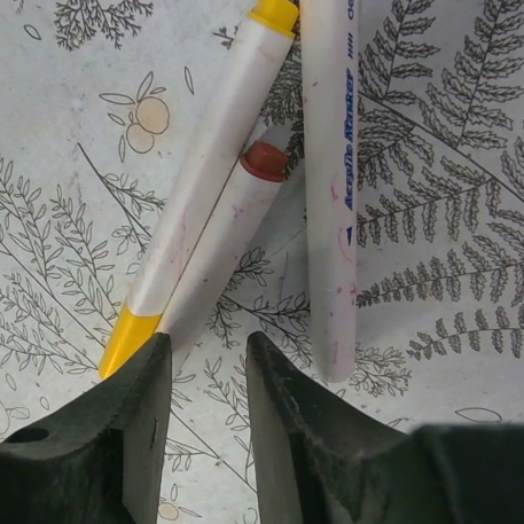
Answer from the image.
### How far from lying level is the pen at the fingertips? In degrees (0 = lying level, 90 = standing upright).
2 deg.

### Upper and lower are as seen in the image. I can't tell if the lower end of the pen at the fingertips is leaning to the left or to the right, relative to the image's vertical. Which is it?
Left.

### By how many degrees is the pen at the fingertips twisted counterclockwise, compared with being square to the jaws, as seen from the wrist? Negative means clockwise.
-25

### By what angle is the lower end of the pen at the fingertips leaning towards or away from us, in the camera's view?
Away by 27 deg.

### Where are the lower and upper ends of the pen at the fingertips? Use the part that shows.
(161, 364) and (280, 132)

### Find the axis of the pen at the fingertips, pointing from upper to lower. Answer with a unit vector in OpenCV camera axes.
[-0.45, 0.79, 0.41]

